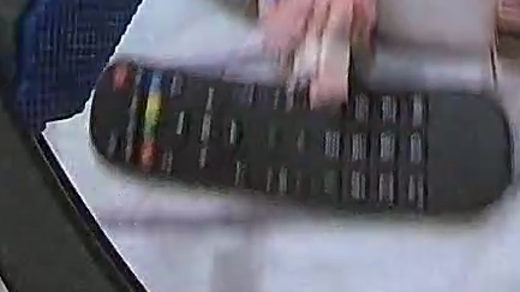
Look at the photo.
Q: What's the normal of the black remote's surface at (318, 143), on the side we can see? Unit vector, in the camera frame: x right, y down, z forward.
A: (-0.49, -0.08, -0.87)
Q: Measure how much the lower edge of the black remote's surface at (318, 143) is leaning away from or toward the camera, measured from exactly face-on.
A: Toward the camera by 5 degrees.
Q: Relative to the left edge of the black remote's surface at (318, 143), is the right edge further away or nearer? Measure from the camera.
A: Nearer.
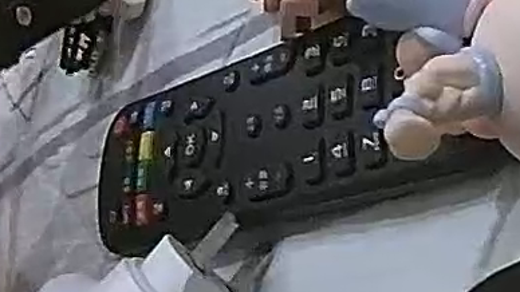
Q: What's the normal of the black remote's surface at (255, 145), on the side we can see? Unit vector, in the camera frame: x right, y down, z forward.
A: (-0.75, -0.28, -0.60)
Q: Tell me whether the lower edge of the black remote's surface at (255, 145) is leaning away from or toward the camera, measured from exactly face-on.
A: Toward the camera.
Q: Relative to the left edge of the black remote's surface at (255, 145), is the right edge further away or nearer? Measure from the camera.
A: Nearer.
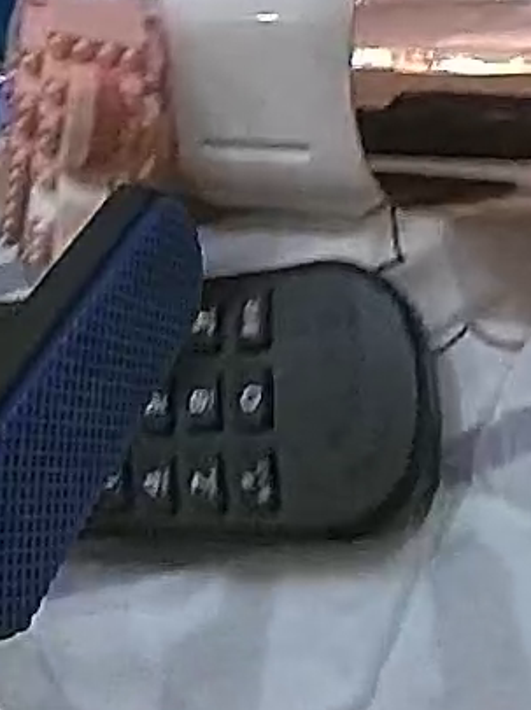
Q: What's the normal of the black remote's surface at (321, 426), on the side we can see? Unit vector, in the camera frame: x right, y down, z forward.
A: (-0.46, -0.22, -0.86)
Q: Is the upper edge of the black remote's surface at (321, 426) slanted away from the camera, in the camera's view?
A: Yep.
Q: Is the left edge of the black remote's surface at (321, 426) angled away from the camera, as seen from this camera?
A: Yep.
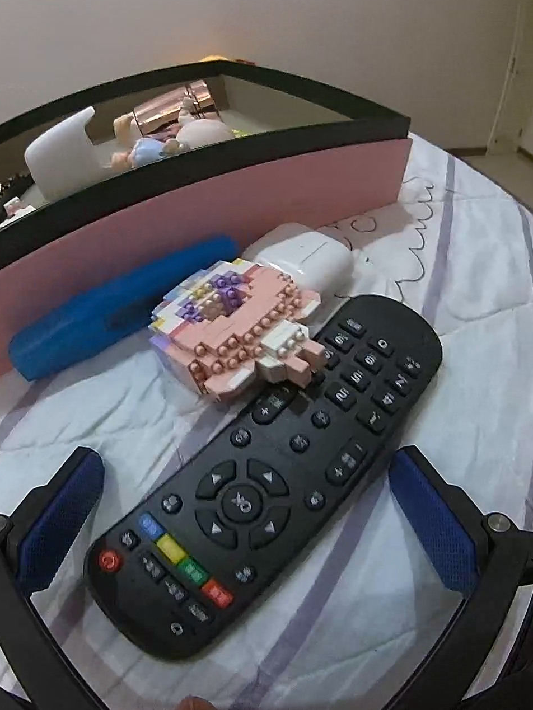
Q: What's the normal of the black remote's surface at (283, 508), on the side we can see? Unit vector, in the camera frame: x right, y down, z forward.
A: (0.03, -0.55, -0.84)
